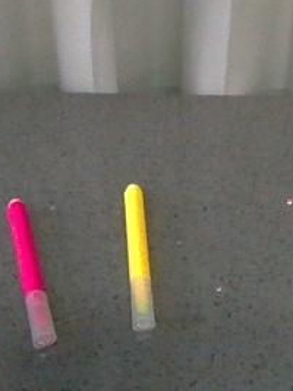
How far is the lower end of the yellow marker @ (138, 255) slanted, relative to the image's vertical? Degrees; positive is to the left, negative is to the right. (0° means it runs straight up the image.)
-5
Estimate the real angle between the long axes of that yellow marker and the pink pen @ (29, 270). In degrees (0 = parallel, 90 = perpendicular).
15 degrees
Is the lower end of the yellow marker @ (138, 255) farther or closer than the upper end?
closer
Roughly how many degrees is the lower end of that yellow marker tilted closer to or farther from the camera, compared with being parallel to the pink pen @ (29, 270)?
3 degrees farther
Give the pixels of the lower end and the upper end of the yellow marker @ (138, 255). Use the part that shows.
(144, 330) and (132, 184)
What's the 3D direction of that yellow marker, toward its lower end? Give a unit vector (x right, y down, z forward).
[0.08, 0.80, -0.60]
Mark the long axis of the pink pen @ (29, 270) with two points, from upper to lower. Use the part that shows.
(14, 199) and (46, 346)
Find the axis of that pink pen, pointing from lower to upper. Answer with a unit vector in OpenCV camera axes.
[-0.33, -0.70, 0.63]
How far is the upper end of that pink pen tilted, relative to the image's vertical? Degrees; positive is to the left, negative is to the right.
12
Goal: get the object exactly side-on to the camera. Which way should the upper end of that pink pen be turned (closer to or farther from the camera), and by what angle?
turn it 37 degrees closer to the camera
